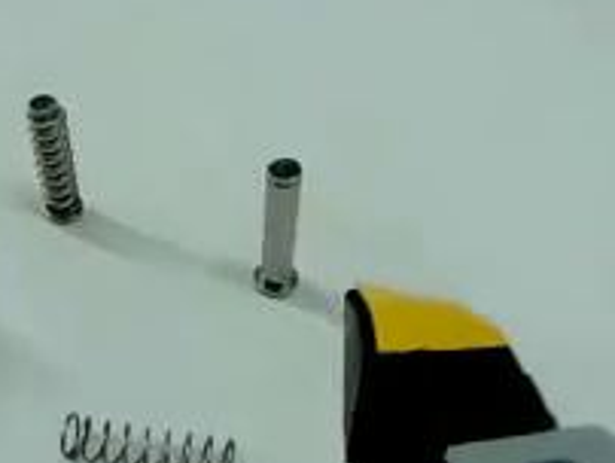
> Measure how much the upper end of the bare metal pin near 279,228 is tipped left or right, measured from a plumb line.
left by 1°
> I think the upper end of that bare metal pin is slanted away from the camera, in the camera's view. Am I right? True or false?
false
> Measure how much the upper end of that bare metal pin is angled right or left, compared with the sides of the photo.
right by 3°
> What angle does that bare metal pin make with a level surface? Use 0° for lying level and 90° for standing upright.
89°
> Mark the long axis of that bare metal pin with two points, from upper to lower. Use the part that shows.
283,159 and 275,297
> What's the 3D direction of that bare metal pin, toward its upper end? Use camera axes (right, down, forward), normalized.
x=0.05, y=-0.68, z=-0.73
